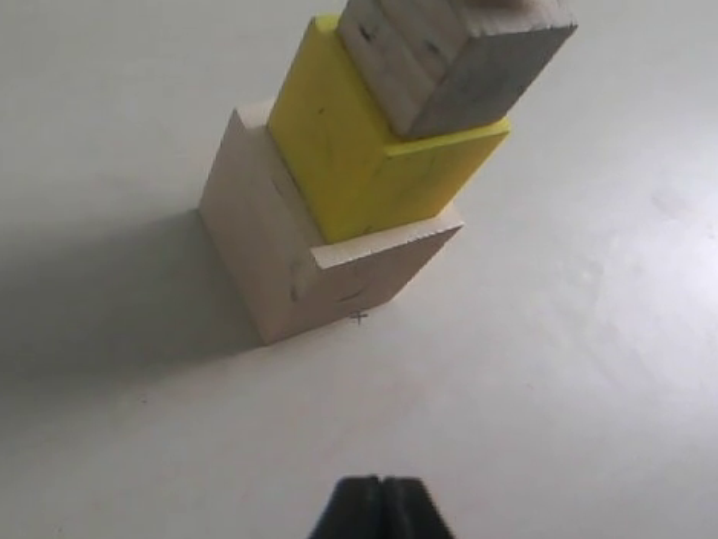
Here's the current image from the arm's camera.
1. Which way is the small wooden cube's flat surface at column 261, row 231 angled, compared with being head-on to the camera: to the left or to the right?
to the left
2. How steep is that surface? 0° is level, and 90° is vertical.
89°
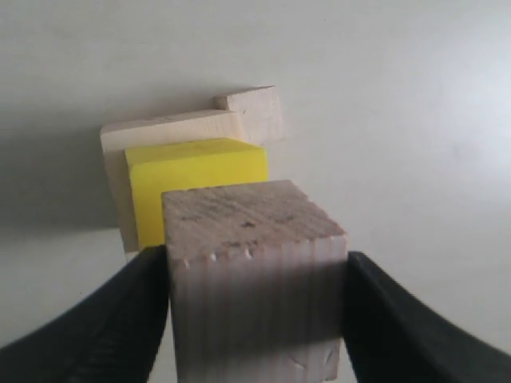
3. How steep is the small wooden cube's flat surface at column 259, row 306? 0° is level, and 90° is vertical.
7°
